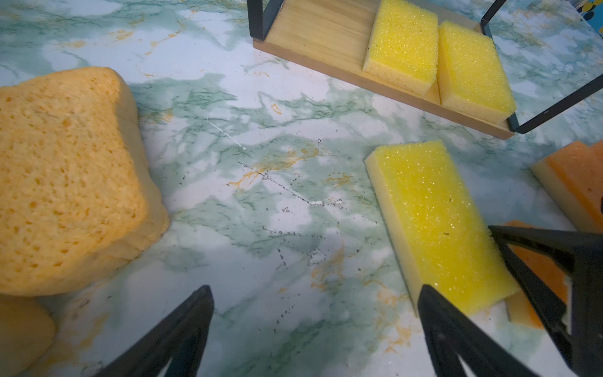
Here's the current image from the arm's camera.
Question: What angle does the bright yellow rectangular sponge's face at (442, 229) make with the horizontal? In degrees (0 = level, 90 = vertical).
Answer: 2°.

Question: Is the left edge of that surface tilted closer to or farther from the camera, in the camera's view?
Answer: Closer.

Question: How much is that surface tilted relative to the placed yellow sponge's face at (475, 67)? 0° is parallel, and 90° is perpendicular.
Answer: 2°.

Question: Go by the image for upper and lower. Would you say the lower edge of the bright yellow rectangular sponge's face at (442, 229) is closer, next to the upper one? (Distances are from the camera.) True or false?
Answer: True.

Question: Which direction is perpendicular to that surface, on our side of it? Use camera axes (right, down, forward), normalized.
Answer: x=0.13, y=-0.39, z=-0.91

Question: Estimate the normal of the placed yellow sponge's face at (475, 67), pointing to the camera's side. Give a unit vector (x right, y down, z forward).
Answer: x=0.16, y=-0.37, z=-0.92

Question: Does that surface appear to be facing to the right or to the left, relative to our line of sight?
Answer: Right.

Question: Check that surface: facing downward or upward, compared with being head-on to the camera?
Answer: Up.

